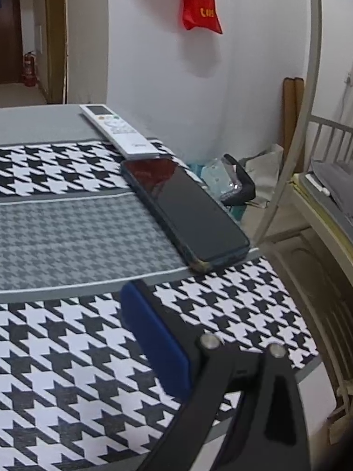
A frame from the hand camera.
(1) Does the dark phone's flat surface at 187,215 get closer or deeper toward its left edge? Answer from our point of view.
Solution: closer
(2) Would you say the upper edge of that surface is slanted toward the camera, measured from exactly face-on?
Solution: no
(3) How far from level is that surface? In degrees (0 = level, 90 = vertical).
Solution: 1°
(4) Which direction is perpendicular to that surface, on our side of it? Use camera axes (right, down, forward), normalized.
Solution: [0.30, -0.73, -0.62]
